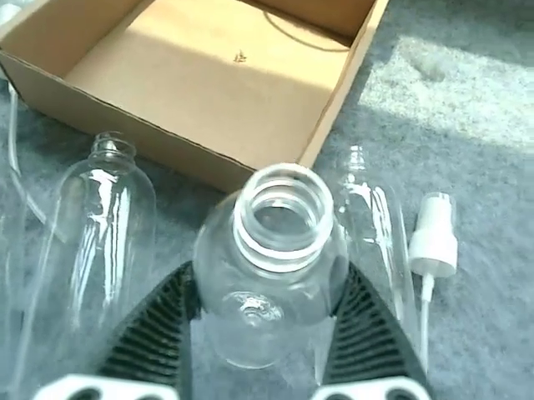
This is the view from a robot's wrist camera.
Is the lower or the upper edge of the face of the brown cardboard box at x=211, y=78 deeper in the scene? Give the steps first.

Normal (right, down, forward): x=0.12, y=-0.41, z=-0.90
Result: Upper.

